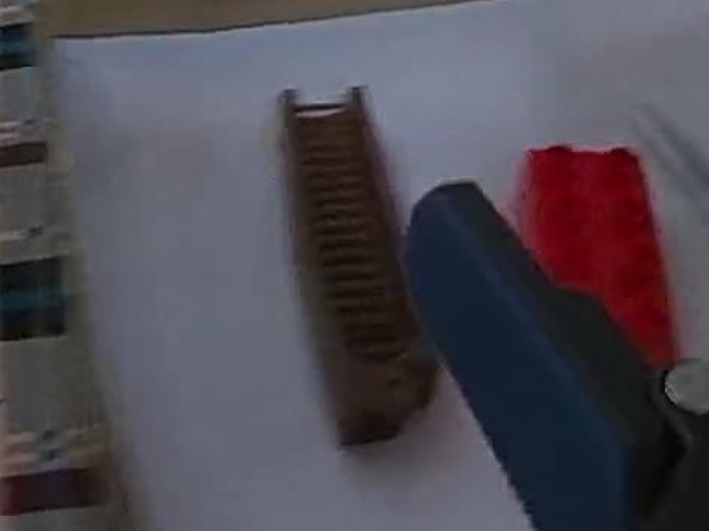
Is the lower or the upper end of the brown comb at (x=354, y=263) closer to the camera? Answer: Lower.
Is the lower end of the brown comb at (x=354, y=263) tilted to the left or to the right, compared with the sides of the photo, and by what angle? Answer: 11° right.
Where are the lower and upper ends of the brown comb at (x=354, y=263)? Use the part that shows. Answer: (x=384, y=442) and (x=316, y=84)
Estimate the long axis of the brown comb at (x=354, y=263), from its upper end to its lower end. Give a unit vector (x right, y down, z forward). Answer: [0.16, 0.74, -0.65]
